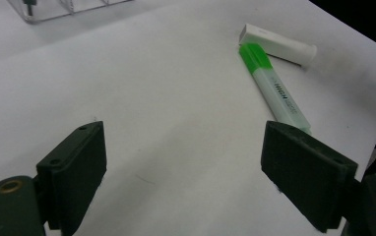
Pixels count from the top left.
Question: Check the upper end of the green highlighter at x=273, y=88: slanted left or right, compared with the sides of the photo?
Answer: left

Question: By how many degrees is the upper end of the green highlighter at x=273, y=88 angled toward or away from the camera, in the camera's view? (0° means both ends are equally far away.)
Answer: 27 degrees away

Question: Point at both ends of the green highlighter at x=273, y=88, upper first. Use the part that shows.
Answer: x=244, y=42 and x=304, y=136

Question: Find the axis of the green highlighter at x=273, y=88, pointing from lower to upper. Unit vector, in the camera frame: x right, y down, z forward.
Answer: x=-0.29, y=-0.84, z=0.46

